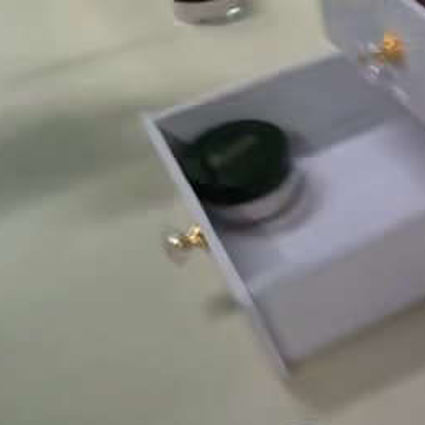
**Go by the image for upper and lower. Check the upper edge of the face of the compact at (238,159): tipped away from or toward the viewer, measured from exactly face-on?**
Away

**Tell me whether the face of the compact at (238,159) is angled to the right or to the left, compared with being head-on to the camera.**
Left

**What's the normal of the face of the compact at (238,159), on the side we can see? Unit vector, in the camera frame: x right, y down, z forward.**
(-0.29, -0.68, -0.67)

